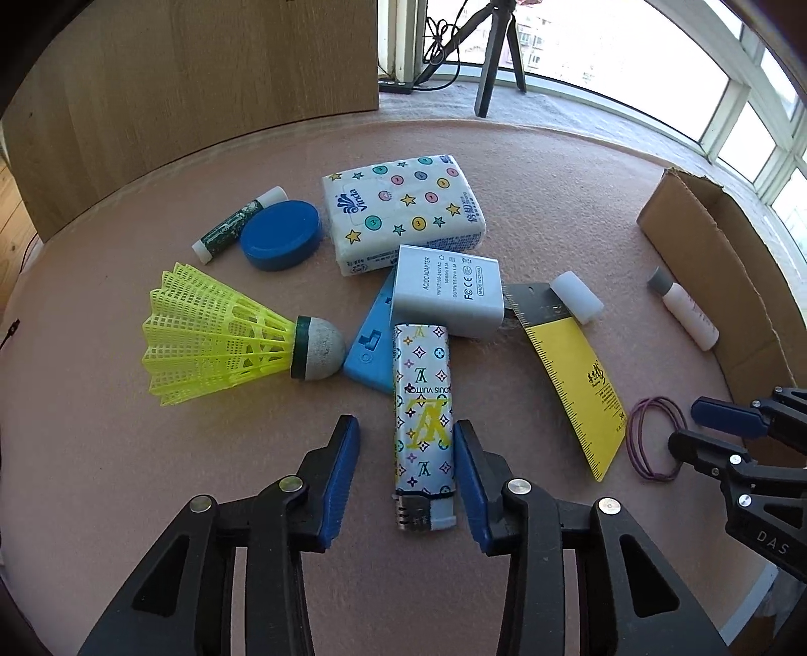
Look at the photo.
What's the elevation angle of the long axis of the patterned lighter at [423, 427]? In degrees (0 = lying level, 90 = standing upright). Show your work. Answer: Ends: lower [425, 531]; upper [421, 323]
Axis, upper to lower (right, down, forward): [0.01, 0.92, -0.40]
Up: [0.03, -0.48, -0.88]
Result: 5°
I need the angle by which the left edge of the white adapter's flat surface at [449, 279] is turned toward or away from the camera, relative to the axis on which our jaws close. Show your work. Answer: Normal (right, down, forward): [0.10, -0.49, -0.87]
Line between the fingertips: [1.00, 0.01, 0.01]
Result: toward the camera by 5°
